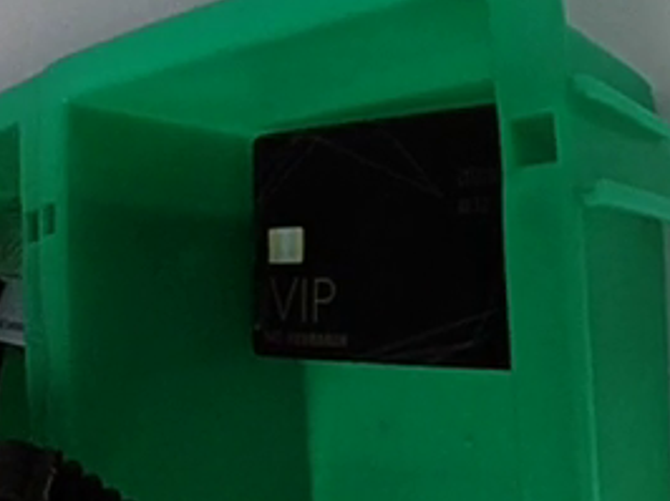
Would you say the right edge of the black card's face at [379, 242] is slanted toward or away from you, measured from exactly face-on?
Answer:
toward
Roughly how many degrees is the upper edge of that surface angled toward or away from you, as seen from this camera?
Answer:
away by 2 degrees
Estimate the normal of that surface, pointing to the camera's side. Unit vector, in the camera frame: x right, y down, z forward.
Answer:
(-0.62, -0.02, -0.78)
